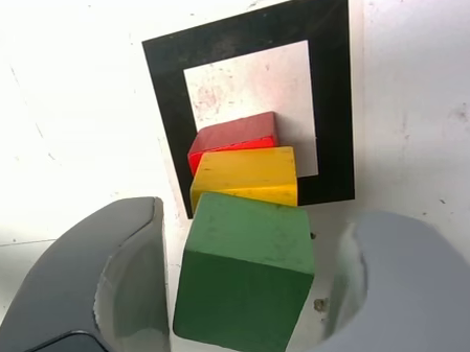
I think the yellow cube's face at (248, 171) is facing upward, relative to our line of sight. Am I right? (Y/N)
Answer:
Y
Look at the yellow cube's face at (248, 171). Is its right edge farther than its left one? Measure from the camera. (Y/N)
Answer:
N
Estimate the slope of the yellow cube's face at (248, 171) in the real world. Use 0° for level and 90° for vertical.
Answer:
88 degrees
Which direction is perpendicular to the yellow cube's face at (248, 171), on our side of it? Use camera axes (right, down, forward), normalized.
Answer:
x=-0.10, y=-0.90, z=-0.42
